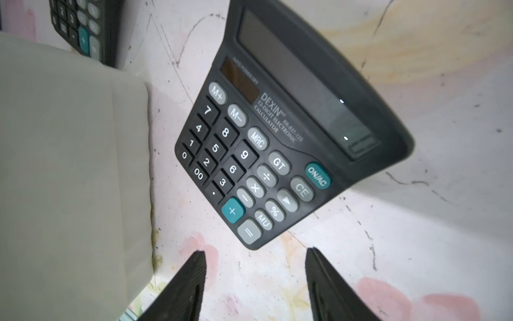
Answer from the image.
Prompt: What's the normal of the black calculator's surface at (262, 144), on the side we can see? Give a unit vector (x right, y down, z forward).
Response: [-0.47, 0.29, -0.84]

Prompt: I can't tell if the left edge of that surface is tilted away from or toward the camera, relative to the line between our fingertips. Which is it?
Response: away

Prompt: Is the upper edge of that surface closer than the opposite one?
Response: yes

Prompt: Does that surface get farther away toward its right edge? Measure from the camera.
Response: no

